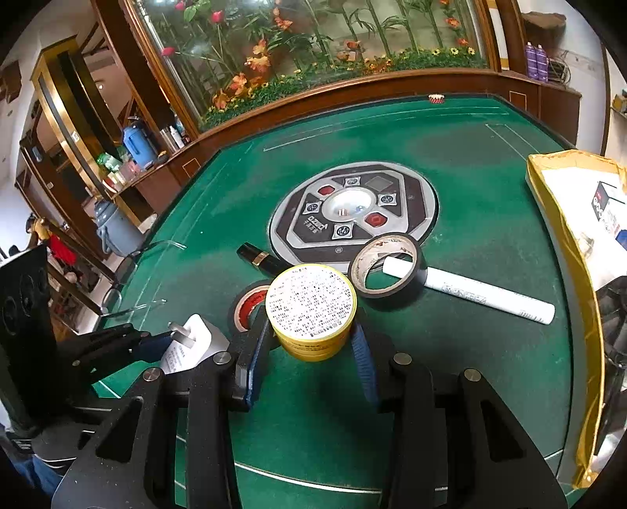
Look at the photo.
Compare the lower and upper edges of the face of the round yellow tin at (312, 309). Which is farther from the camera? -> upper
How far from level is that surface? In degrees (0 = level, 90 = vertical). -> 15°
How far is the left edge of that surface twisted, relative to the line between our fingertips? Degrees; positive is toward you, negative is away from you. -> -5
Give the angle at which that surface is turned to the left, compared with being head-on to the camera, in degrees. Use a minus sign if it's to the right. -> 5
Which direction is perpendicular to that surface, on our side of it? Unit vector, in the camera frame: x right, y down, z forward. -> x=-0.07, y=-0.63, z=-0.77
